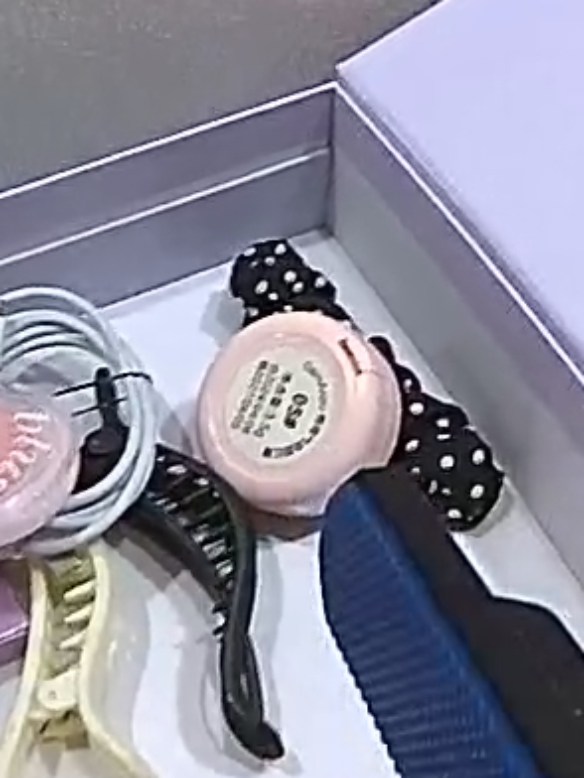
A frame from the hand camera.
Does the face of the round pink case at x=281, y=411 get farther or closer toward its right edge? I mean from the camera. Closer
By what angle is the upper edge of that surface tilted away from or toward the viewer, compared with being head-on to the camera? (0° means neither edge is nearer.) 14° away from the viewer
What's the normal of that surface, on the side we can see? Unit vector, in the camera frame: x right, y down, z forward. x=-0.40, y=-0.24, z=-0.89
